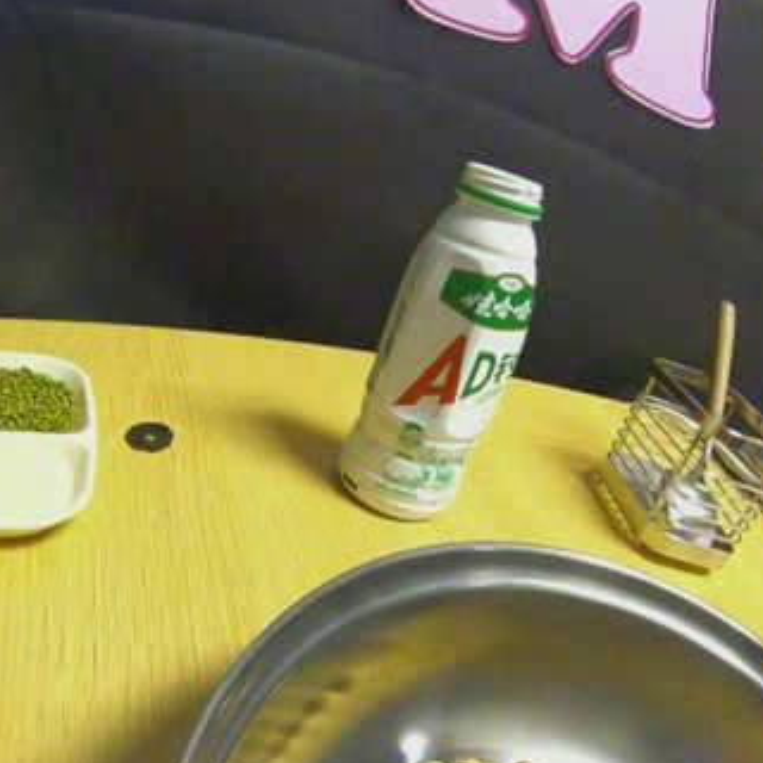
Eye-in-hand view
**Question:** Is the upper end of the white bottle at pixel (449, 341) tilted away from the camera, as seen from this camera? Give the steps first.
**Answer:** Ends: upper (498, 169); lower (384, 513)
Axis, lower to upper (right, down, forward): x=0.28, y=-0.91, z=-0.30
Result: no

